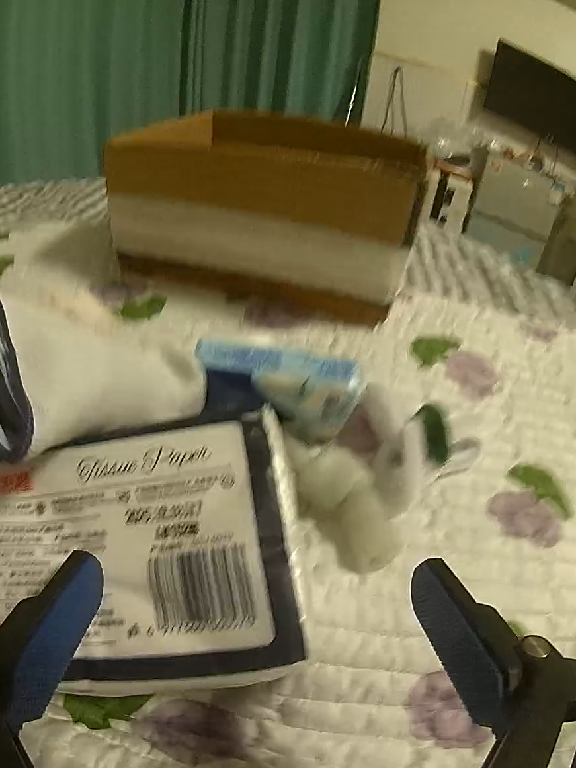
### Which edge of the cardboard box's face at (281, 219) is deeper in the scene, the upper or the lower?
the lower edge

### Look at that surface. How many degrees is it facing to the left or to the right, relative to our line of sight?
16° to the left

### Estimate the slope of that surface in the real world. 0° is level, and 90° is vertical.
90°

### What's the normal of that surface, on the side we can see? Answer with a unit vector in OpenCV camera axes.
x=-0.26, y=0.66, z=-0.71

